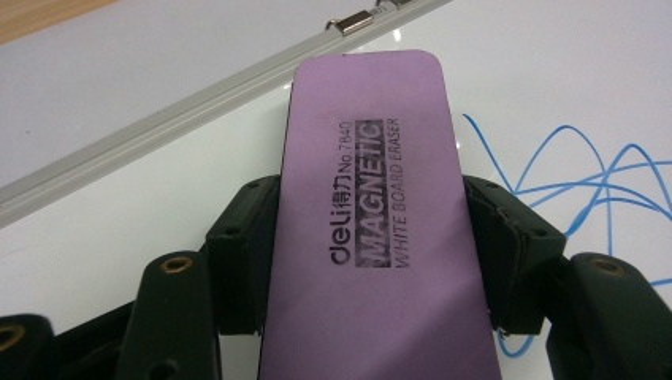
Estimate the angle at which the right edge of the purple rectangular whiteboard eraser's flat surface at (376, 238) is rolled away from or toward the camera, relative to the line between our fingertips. Toward by 3°.
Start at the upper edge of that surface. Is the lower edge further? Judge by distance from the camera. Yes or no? No.
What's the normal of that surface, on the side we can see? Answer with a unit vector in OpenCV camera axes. (-0.06, -0.44, -0.89)
